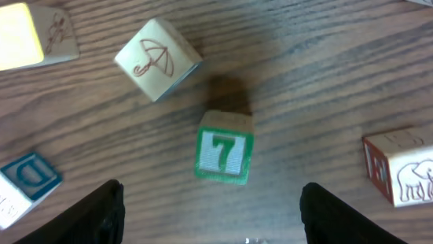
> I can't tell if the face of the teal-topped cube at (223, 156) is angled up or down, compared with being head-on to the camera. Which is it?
Down.
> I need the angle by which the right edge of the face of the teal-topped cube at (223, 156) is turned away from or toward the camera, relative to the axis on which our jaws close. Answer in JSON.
{"direction": "toward", "degrees": 6}
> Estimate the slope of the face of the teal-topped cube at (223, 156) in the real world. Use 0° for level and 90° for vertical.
1 degree.
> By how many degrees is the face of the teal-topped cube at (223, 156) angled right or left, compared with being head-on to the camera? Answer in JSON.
{"direction": "left", "degrees": 6}
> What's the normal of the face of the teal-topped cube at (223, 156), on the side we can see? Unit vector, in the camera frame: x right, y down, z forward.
(-0.12, 0.32, -0.94)
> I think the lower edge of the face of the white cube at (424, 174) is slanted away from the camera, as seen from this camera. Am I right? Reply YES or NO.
YES
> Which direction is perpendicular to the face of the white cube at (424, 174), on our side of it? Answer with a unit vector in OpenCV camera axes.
(-0.12, 0.30, -0.95)
